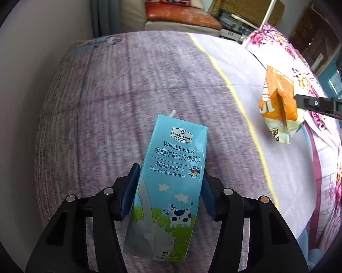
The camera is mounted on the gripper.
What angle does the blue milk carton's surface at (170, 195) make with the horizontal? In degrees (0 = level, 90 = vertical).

3 degrees

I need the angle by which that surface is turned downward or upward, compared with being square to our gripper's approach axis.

upward by 41 degrees

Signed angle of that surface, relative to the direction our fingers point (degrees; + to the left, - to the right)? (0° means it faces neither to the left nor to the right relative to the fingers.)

-7

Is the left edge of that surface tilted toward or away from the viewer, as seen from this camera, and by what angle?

toward the viewer by 8 degrees

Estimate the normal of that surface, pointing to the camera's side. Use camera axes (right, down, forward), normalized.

x=0.14, y=-0.42, z=-0.90

